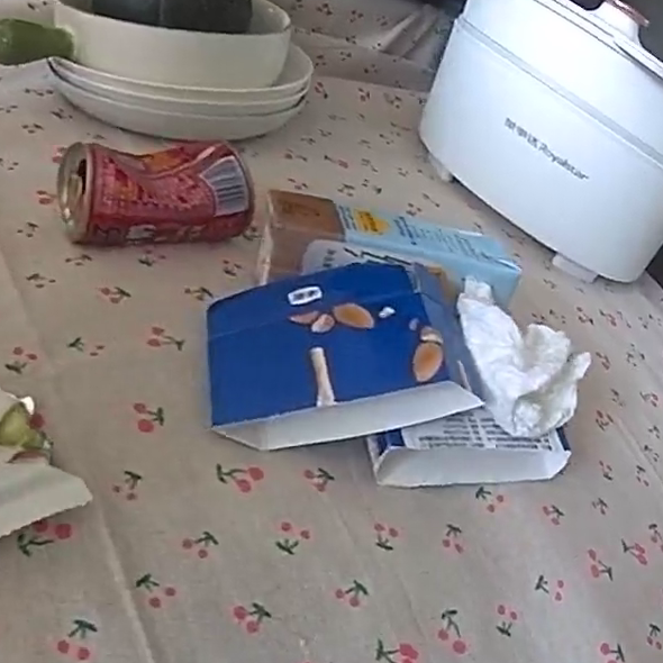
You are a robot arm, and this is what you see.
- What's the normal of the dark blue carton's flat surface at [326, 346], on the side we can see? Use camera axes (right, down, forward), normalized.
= [-0.16, -0.68, -0.72]
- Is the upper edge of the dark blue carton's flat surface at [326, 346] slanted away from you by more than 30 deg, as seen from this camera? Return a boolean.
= True
